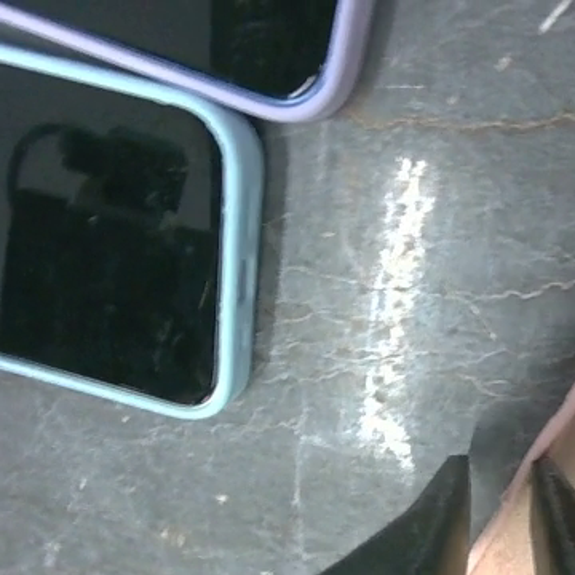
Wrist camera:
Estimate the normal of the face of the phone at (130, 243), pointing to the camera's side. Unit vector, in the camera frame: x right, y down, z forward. x=-0.47, y=0.20, z=-0.86
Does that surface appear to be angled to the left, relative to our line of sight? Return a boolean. true
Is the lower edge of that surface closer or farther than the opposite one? farther
